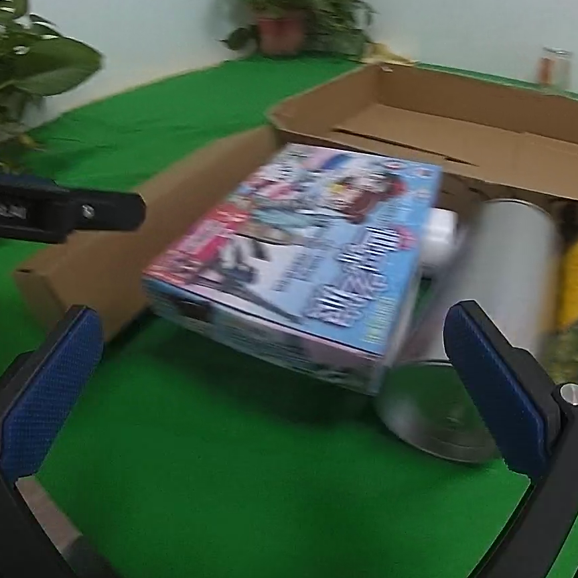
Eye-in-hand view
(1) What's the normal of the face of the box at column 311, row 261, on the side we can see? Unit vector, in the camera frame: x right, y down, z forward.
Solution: (-0.04, -0.69, -0.72)
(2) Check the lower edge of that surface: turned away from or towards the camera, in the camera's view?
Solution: towards
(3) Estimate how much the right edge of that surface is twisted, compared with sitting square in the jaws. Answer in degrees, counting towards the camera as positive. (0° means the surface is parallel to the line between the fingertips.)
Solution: 4
